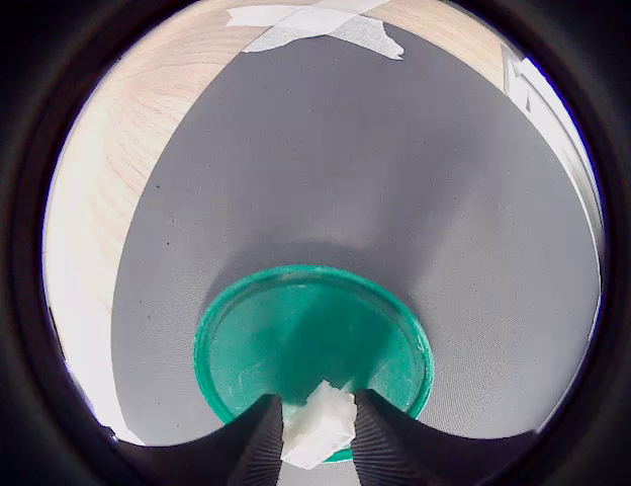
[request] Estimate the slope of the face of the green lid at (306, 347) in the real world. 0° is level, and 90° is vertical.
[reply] 1 degree
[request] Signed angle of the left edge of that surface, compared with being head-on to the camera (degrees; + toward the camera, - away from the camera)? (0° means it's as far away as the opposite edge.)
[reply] -7
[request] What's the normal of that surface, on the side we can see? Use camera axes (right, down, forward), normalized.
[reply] (-0.08, 0.03, -1.00)
